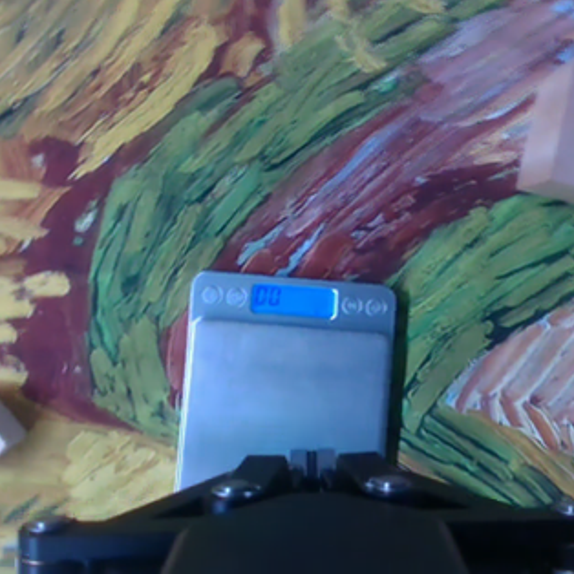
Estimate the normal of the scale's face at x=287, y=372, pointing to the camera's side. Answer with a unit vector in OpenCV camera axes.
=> (-0.04, -0.01, -1.00)
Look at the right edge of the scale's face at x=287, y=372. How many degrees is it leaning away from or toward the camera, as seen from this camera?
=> 2° toward
